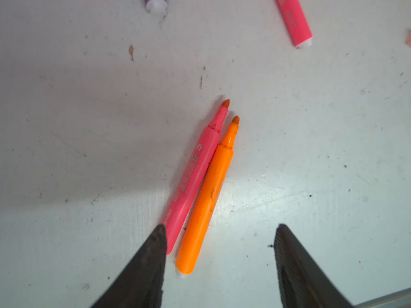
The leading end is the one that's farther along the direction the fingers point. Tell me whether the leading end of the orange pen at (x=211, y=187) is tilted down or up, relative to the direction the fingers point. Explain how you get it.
Ends: upper (x=237, y=116); lower (x=180, y=274)
Axis, lower to upper (right, down, forward): x=0.36, y=-0.93, z=-0.07
Fingers: x=0.05, y=-0.57, z=0.82
Result: up
